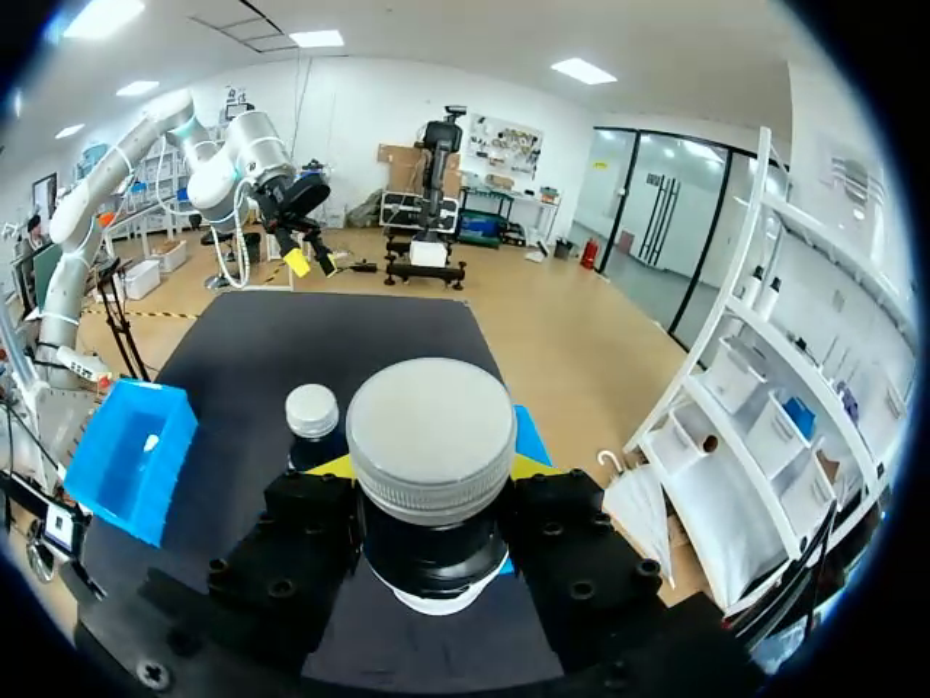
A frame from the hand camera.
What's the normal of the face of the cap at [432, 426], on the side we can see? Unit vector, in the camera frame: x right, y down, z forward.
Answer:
x=0.05, y=-0.72, z=-0.70
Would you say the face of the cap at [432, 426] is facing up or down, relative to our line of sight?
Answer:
up
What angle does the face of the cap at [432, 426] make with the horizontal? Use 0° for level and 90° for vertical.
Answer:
12°
